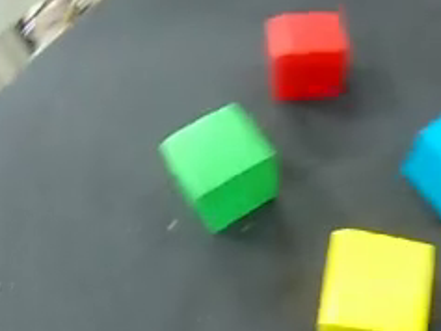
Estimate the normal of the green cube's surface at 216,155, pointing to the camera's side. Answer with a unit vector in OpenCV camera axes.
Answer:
(-0.19, -0.54, -0.82)
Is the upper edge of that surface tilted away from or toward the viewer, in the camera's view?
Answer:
away from the viewer
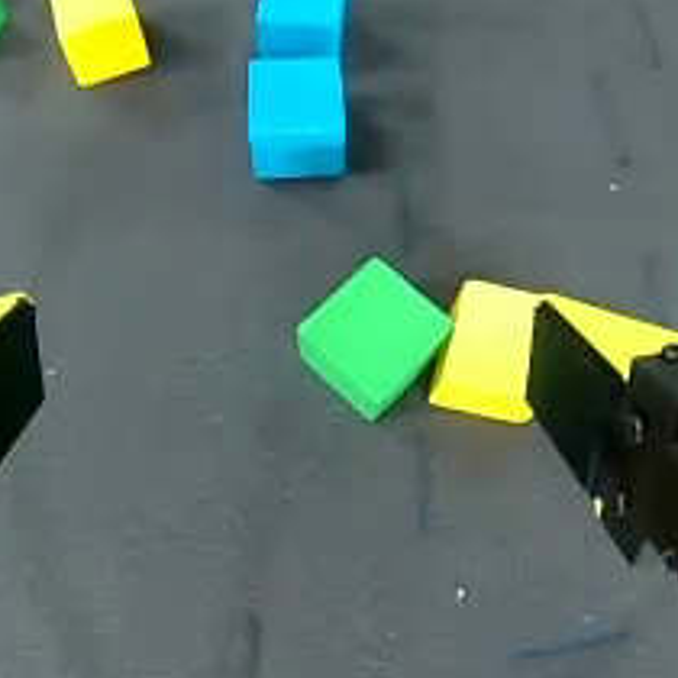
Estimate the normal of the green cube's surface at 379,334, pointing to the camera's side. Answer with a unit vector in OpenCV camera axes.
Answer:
(0.00, -0.27, -0.96)
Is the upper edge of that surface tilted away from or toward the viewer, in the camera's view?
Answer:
away from the viewer
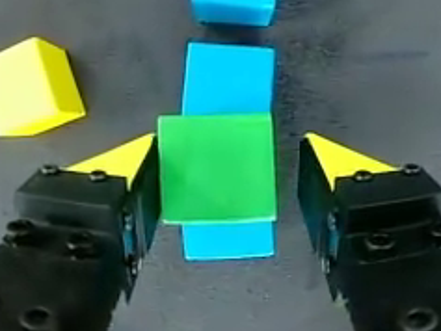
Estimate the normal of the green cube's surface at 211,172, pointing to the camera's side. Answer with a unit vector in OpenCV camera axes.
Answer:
(-0.03, 0.11, -0.99)
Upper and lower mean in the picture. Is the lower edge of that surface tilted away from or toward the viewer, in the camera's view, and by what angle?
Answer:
away from the viewer by 7°
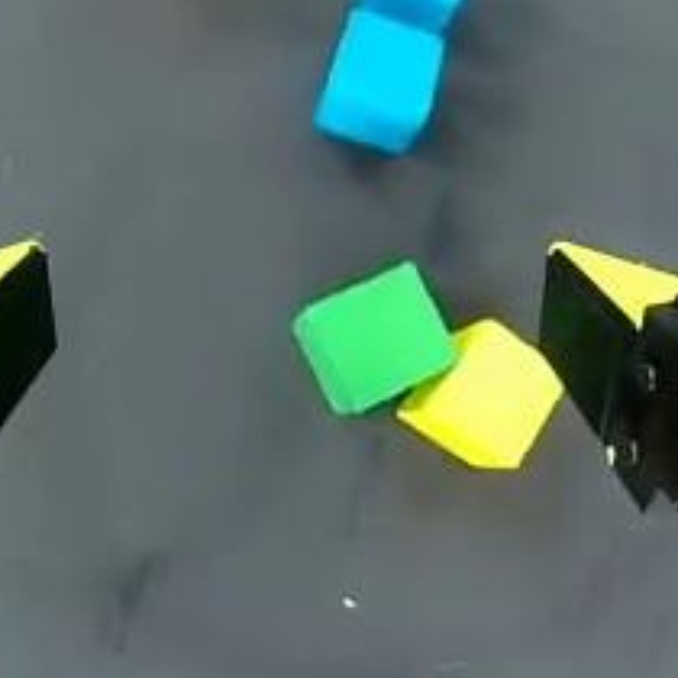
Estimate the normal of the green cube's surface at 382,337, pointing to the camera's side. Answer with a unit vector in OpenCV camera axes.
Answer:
(0.17, -0.12, -0.98)
